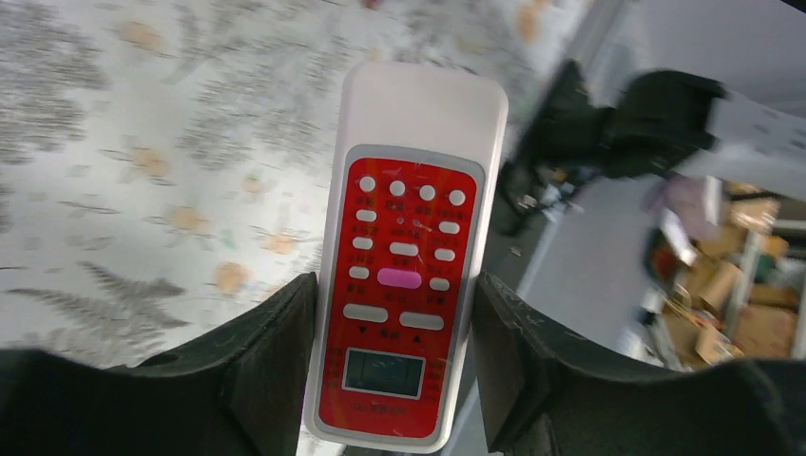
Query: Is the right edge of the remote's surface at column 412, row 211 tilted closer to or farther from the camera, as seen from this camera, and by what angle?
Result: 3 degrees farther from the camera
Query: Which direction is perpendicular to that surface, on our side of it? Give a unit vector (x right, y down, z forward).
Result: [0.02, 0.10, -0.99]
